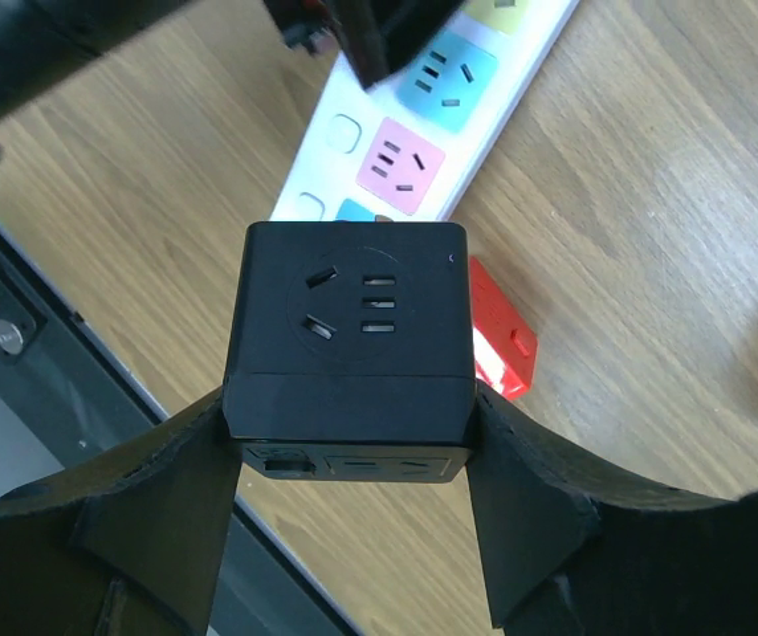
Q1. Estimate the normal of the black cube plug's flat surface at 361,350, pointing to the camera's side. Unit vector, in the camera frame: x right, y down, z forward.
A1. [-0.01, -0.39, -0.92]

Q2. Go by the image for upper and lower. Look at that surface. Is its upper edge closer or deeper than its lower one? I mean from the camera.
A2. deeper

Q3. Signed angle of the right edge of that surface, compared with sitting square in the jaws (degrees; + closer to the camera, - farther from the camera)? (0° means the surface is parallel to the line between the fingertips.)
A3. 1

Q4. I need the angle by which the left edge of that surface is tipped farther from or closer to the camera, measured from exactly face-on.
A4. 3° farther

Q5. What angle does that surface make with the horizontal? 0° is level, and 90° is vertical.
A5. 48°

